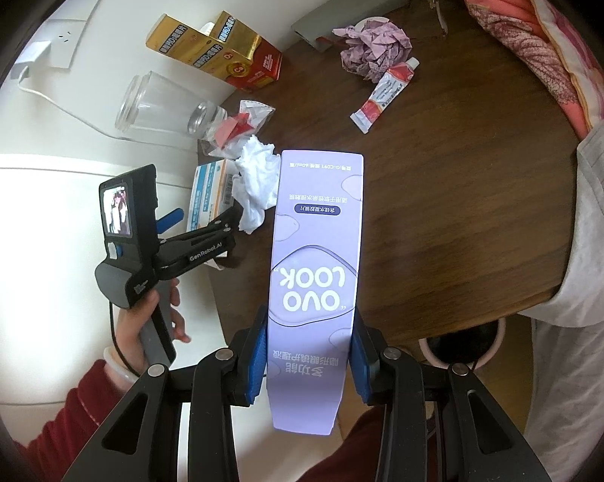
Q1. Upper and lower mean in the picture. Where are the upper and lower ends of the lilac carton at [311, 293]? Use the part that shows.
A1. [318, 151] and [302, 433]

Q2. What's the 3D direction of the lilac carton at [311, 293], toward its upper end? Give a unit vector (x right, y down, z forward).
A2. x=0.05, y=-1.00, z=0.04

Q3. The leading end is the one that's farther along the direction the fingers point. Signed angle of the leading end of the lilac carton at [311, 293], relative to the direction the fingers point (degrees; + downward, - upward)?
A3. -74

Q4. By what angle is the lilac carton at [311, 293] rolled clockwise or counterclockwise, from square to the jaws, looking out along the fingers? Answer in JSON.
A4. {"direction": "CW", "degrees": 3}

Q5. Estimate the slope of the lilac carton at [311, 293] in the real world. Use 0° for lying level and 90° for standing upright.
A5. 0 degrees

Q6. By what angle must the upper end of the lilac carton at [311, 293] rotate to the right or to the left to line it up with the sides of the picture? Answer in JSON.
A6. {"turn": "left", "degrees": 3}

